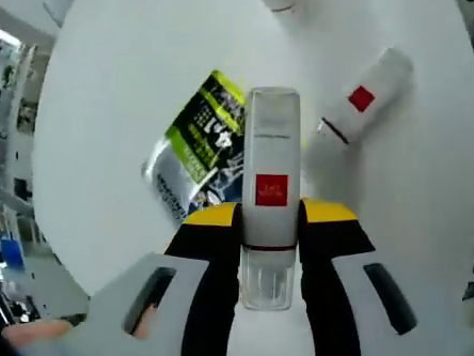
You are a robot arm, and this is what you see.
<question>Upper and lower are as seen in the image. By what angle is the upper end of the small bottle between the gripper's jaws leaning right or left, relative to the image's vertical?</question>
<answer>2° right.</answer>
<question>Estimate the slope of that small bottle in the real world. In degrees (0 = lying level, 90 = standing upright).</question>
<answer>2°.</answer>
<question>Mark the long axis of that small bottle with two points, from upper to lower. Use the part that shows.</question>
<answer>273,87 and 264,309</answer>
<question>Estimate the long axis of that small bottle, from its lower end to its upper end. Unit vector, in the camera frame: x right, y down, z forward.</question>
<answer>(0.05, -1.00, -0.05)</answer>
